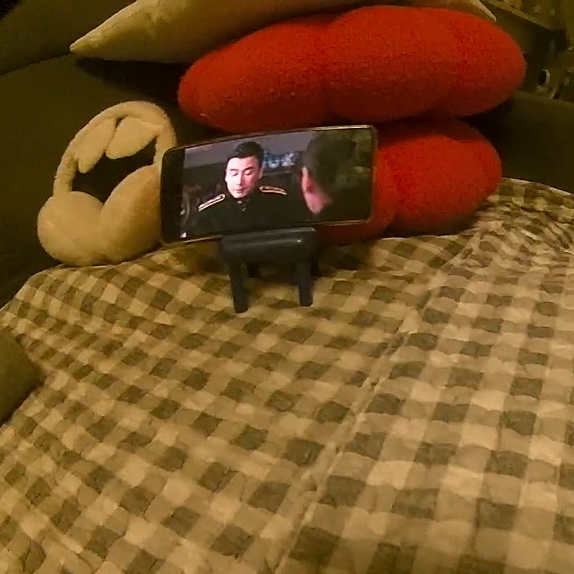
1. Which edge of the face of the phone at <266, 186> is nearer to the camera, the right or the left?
Right
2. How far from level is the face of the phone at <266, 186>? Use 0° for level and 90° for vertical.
62 deg
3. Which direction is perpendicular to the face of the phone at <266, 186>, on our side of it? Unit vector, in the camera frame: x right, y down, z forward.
x=-0.18, y=0.01, z=-0.98
